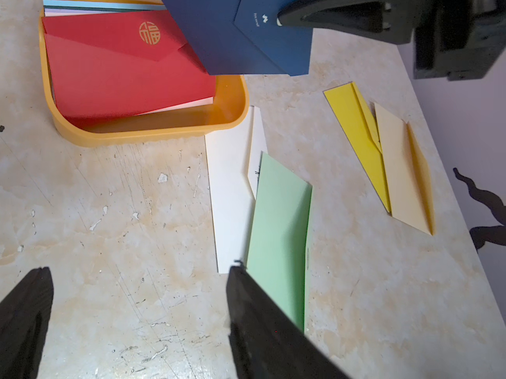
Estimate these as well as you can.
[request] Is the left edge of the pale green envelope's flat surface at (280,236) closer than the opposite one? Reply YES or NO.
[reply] YES
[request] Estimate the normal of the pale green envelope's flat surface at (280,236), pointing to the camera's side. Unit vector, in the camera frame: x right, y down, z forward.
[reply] x=0.68, y=-0.19, z=-0.71
